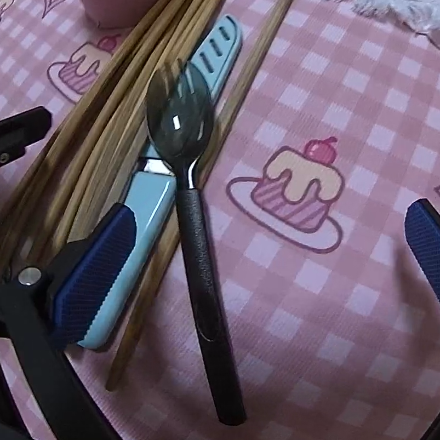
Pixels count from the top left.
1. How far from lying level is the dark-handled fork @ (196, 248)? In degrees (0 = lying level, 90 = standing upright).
1°
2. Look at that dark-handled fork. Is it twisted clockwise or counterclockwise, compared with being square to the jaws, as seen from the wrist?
Counterclockwise
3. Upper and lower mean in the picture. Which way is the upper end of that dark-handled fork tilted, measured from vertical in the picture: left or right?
Left
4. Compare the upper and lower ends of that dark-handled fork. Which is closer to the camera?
Lower
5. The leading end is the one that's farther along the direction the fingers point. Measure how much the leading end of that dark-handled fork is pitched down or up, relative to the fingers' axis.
Up by 48°
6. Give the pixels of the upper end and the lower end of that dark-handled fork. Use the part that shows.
(174, 64) and (237, 424)
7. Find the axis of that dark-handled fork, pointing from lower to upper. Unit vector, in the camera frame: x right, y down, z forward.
x=-0.16, y=-0.97, z=0.18
